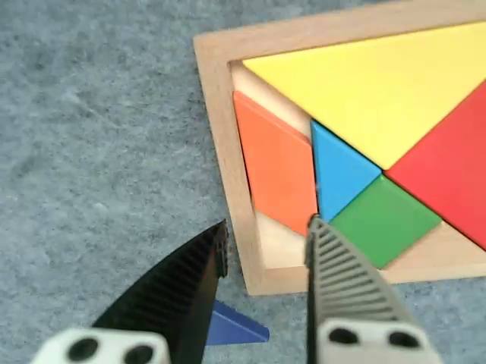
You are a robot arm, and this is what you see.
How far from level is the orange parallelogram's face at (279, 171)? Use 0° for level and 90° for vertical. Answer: 2 degrees
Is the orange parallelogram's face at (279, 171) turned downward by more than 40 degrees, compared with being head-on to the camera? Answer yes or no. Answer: no
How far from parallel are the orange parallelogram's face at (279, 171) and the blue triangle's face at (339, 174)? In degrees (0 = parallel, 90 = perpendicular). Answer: 2 degrees
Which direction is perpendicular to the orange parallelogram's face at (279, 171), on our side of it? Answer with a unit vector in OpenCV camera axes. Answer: x=-0.08, y=0.50, z=-0.86
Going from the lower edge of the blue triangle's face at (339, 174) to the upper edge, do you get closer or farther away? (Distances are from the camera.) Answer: closer
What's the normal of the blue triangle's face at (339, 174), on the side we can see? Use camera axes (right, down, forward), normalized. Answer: x=-0.06, y=0.48, z=-0.88
